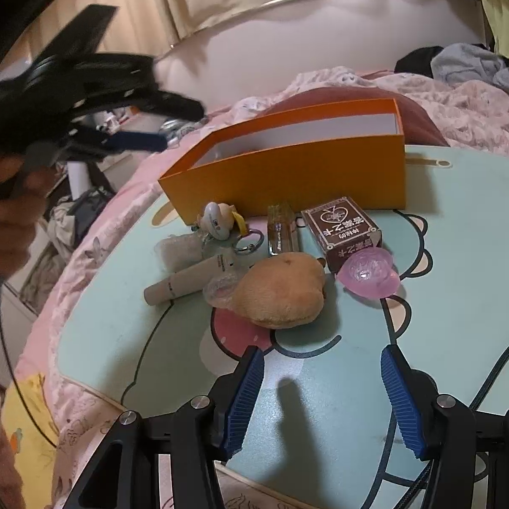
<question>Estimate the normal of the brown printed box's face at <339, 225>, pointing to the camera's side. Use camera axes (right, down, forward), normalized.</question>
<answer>x=-0.40, y=-0.70, z=-0.59</answer>
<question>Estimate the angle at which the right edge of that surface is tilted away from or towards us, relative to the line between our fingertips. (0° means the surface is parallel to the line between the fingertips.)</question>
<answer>towards by 13 degrees</answer>
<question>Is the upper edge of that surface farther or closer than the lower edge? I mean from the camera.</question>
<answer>farther</answer>
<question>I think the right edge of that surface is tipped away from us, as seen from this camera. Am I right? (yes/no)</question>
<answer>no</answer>
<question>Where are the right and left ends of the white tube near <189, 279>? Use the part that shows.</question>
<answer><234, 260> and <145, 300></answer>
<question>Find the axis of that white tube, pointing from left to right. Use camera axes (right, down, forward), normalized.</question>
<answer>x=0.93, y=-0.37, z=-0.08</answer>
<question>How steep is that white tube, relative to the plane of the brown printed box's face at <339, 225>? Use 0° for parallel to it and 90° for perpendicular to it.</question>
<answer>4 degrees</answer>
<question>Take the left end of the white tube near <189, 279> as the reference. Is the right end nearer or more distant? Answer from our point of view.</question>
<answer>nearer</answer>
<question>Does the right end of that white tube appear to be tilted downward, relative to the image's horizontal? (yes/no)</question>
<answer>no</answer>
